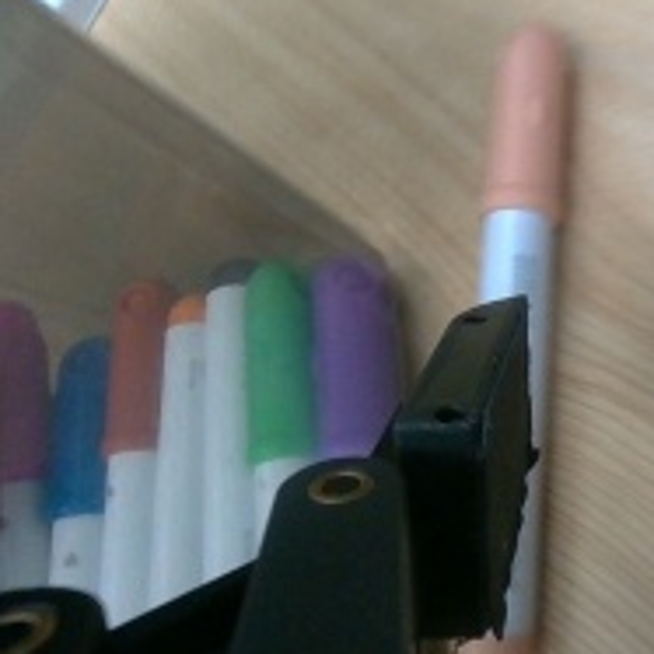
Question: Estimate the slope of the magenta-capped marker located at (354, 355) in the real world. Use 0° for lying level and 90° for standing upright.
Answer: 4 degrees.

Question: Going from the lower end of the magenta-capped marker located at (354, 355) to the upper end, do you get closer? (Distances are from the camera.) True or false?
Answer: False.

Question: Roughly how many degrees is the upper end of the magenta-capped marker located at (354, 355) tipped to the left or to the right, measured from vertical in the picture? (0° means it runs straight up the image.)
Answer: 0 degrees.

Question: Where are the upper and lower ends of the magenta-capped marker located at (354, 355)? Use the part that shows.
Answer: (355, 256) and (354, 455)

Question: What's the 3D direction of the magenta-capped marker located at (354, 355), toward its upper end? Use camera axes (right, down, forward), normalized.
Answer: [0.02, -0.91, 0.41]

